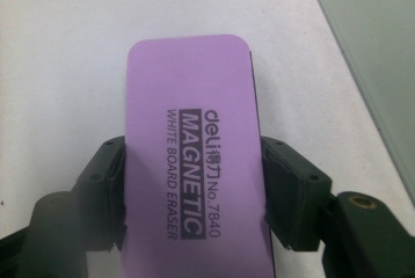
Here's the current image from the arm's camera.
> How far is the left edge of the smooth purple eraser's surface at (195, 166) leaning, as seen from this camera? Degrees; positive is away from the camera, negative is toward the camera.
-1
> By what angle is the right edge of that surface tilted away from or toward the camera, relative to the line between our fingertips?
Toward by 6 degrees.
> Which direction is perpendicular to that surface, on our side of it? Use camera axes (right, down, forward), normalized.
(0.05, -0.21, -0.98)
